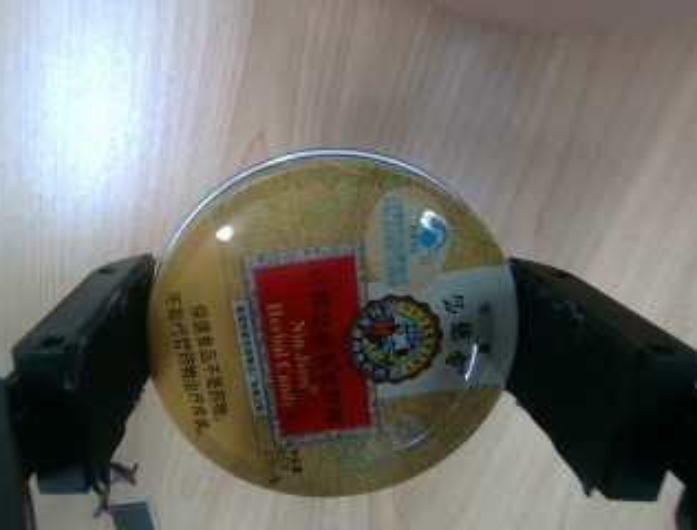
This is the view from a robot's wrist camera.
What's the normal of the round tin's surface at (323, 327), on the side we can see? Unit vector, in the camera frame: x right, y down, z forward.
(0.14, 0.25, -0.96)
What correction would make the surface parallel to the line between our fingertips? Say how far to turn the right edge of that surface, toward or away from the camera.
0 degrees
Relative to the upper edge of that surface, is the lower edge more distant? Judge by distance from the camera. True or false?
true
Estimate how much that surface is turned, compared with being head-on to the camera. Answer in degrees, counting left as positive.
-6
